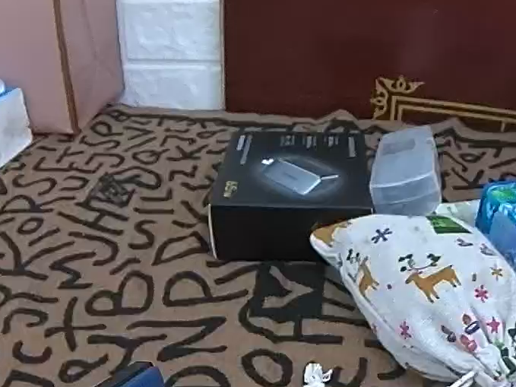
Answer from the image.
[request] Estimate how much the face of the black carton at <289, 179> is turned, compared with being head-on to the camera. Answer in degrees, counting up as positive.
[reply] 58
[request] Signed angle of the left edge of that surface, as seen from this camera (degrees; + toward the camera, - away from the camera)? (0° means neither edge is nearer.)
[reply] -1
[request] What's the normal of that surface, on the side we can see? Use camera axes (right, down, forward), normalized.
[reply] (-0.04, -0.84, -0.55)
